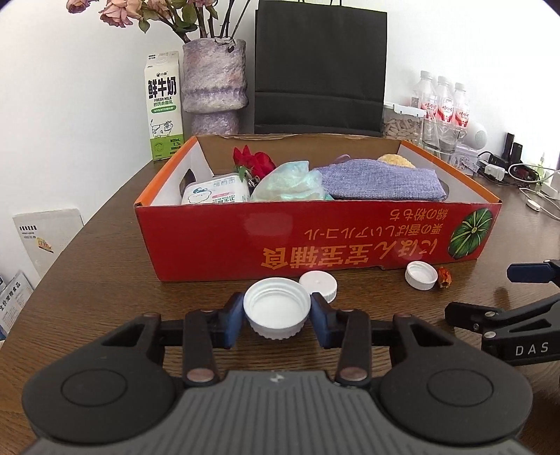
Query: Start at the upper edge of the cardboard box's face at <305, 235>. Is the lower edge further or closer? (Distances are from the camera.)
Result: further
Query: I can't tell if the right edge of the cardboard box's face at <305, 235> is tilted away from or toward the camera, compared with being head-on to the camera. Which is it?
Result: away
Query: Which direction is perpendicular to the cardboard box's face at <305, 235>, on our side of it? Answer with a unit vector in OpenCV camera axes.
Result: [0.10, 0.58, -0.81]
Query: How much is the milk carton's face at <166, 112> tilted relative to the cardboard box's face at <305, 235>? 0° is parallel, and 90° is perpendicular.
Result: 13°
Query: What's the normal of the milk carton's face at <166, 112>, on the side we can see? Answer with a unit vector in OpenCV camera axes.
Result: [0.31, 0.49, -0.81]
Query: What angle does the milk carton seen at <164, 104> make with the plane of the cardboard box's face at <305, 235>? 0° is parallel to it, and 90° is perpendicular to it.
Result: 5°
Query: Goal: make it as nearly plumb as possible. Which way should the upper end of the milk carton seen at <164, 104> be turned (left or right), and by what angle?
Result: 0°
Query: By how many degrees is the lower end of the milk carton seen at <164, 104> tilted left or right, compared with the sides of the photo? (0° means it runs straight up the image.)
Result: 4° right
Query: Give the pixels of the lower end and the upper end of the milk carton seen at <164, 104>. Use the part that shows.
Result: <169, 157> and <161, 52>
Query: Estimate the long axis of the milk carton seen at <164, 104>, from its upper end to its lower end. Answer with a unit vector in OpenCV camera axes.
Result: [-0.01, 0.86, 0.51]
